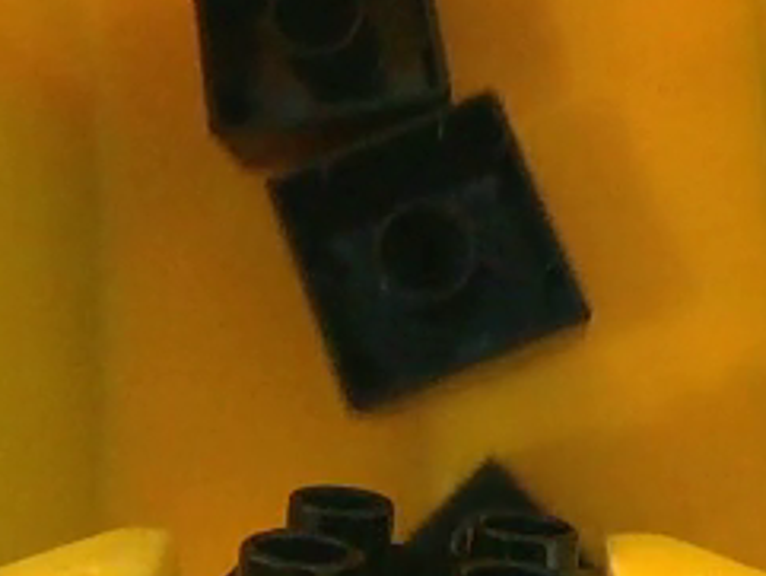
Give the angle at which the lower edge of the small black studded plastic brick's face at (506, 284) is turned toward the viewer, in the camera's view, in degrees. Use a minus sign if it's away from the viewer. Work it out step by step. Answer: Normal (right, down, forward): [-0.03, -0.05, -1.00]
Result: 3
